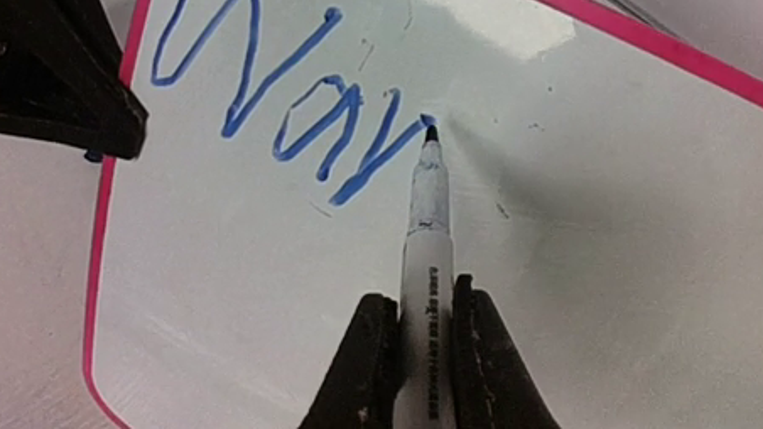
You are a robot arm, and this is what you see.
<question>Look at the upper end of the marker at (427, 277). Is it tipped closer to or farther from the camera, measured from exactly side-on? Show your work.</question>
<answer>Ends: upper (433, 125); lower (420, 428)
Axis, lower to upper (right, down, forward): (0.10, -0.59, 0.80)
Result: Farther from the camera.</answer>
